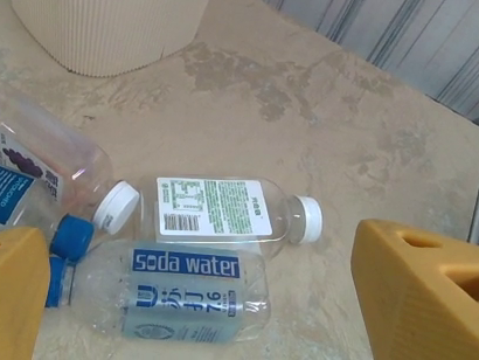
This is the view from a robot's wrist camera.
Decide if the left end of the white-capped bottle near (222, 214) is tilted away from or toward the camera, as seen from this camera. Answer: toward the camera
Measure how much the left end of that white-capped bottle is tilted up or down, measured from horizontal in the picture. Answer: 6 degrees up
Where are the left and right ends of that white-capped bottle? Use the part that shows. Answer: (126, 203) and (321, 224)
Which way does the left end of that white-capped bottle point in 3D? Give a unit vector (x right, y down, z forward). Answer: x=-0.93, y=-0.11, z=-0.34
